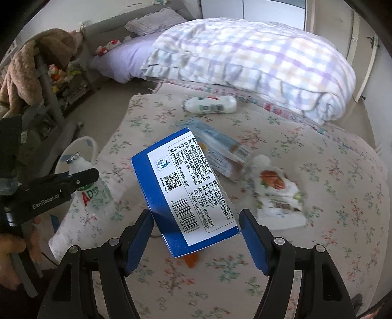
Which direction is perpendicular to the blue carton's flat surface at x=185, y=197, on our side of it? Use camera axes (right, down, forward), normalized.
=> x=-0.17, y=-0.21, z=-0.96
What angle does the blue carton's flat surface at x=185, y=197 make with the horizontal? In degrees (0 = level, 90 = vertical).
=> 21°
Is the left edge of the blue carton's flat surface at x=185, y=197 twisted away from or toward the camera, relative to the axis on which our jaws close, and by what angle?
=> 10° away from the camera
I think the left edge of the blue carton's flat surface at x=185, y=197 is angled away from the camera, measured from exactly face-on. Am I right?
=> Yes
